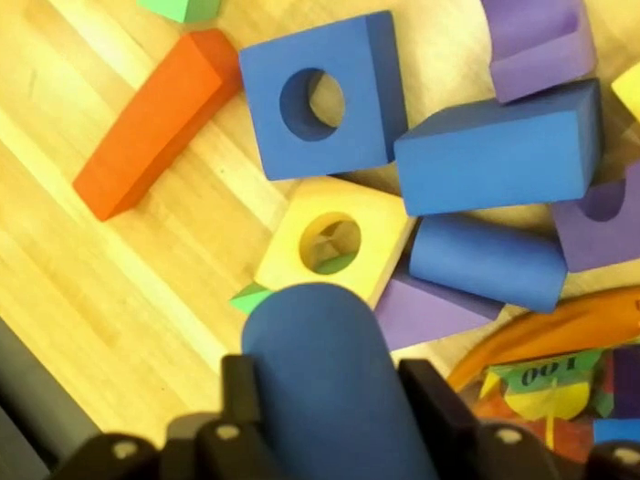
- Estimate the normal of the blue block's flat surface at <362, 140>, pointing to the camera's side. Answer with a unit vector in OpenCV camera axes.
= x=-0.42, y=0.32, z=-0.85
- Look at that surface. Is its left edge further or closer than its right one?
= Further
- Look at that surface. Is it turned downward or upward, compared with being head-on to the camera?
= Down
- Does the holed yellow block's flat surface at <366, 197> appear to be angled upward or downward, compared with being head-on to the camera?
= Up
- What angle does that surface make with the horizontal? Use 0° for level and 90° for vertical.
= 35°
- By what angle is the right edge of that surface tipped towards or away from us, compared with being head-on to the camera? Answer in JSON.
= {"direction": "towards", "degrees": 23}
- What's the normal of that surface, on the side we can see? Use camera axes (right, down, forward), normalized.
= x=-0.43, y=-0.28, z=-0.86
